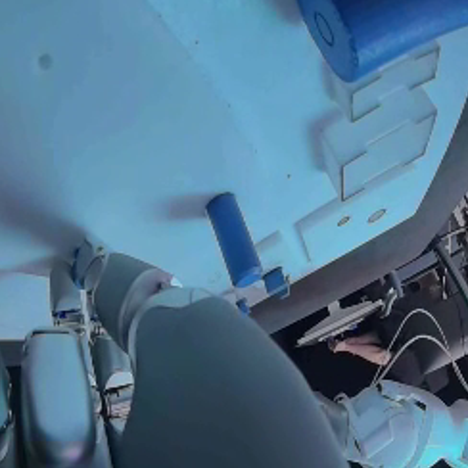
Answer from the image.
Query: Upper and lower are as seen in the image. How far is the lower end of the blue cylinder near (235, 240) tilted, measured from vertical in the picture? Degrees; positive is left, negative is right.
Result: -20
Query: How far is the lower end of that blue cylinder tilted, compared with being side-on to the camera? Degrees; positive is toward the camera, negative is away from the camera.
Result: 28
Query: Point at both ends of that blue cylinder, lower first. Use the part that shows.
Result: (250, 284) and (218, 196)
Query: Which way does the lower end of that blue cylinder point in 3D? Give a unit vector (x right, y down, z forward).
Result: (0.36, 0.80, -0.48)
